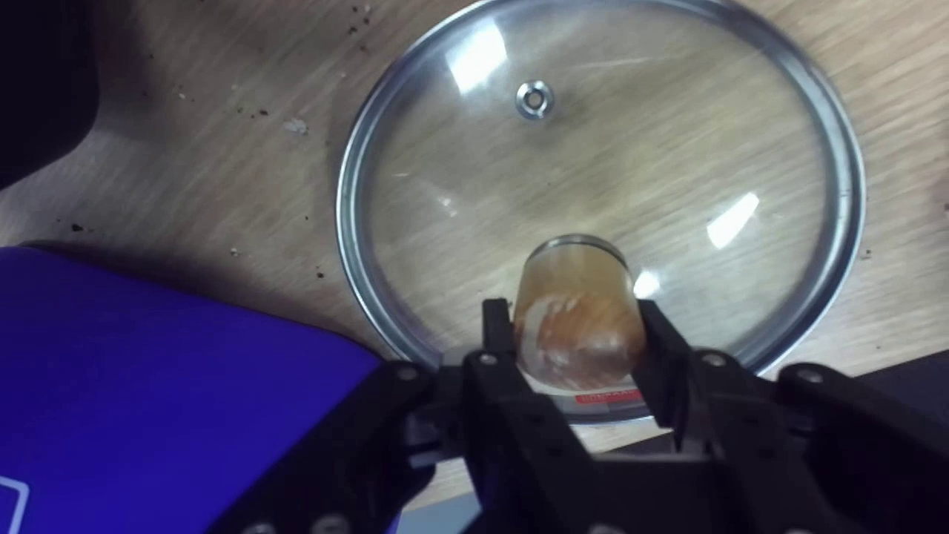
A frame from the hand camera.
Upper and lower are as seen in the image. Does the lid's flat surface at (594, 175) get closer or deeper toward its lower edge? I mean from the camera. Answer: Deeper.
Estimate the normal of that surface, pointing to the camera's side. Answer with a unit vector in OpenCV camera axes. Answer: [-0.21, 0.55, -0.81]
